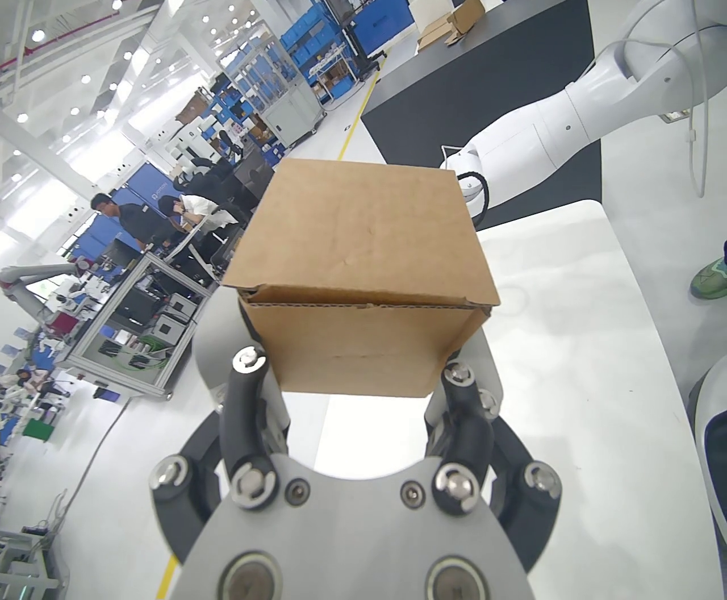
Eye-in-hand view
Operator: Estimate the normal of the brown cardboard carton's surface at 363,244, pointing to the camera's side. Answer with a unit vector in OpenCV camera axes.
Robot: (0.06, -0.59, -0.80)
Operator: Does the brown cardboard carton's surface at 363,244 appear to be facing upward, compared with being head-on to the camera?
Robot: Yep.
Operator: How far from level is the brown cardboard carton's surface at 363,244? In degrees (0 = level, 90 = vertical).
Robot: 38 degrees.
